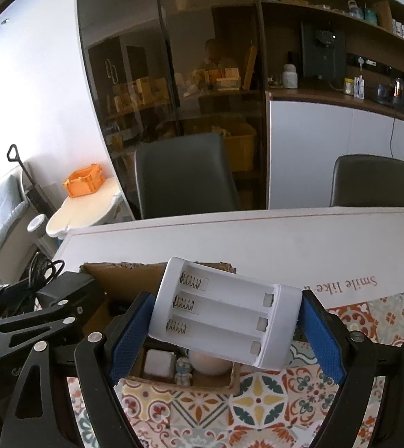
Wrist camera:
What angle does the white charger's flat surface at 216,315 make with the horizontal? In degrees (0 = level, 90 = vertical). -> 24 degrees
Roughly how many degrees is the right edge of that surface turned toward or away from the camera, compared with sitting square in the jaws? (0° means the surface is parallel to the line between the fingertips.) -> 1 degree away
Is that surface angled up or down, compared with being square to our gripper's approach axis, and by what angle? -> 36 degrees up
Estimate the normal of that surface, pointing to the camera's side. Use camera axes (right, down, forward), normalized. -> x=-0.08, y=-0.43, z=-0.90
